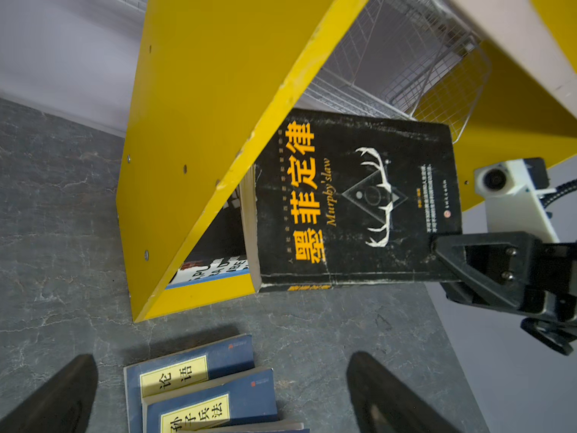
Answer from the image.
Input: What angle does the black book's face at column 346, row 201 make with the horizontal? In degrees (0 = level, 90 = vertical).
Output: 25°
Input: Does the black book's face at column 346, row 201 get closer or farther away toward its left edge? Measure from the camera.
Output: closer
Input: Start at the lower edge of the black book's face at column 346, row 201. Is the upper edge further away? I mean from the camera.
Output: yep
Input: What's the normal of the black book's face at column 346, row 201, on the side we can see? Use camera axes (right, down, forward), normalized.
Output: [0.46, -0.19, -0.87]
